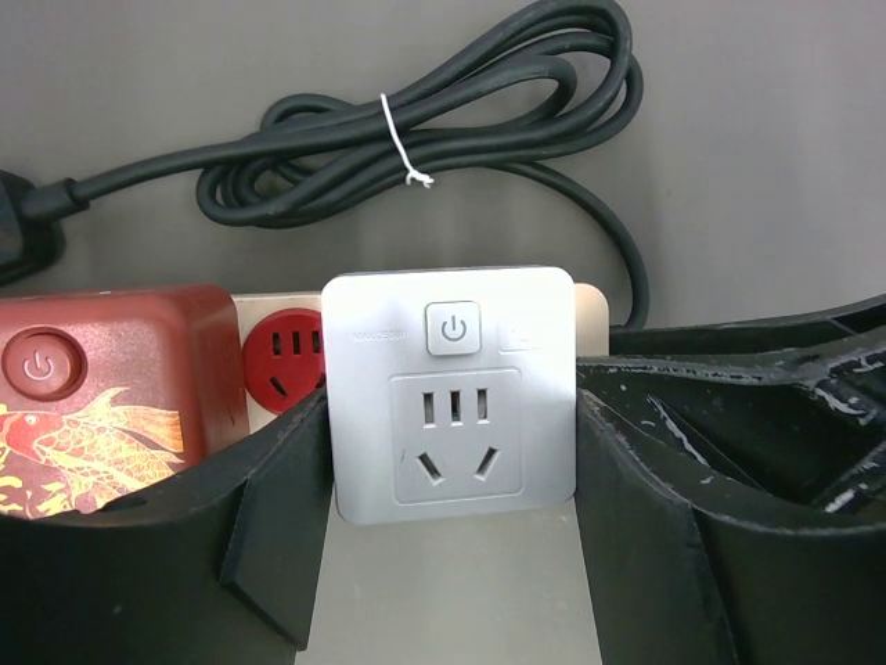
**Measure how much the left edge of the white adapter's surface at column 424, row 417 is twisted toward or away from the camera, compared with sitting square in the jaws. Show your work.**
Normal (right, down, forward): [0.08, 0.04, -1.00]
Line between the fingertips: [1.00, 0.00, -0.03]
Result: 6° toward.

